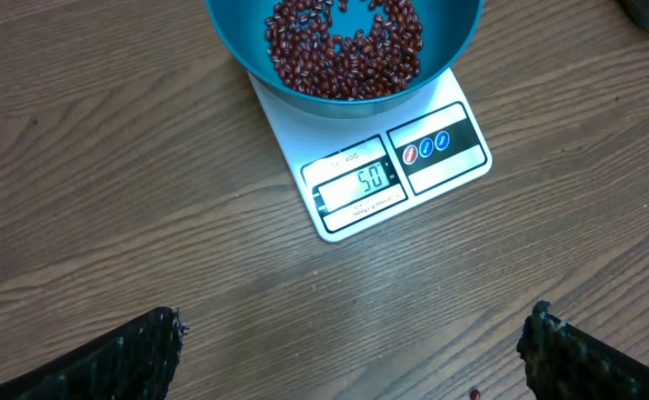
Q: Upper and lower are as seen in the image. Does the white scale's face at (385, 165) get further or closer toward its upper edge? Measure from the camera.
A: Further
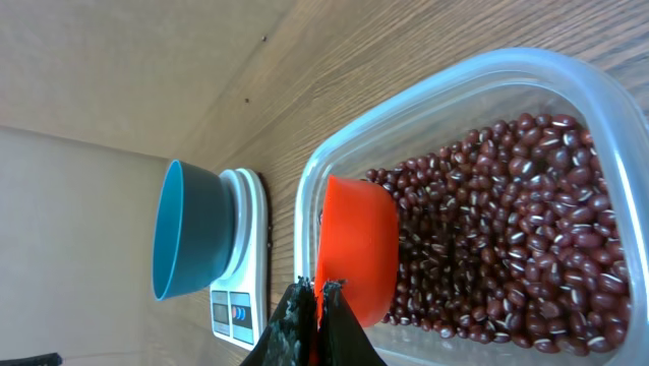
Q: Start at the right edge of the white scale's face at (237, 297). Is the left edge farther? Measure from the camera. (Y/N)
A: Y
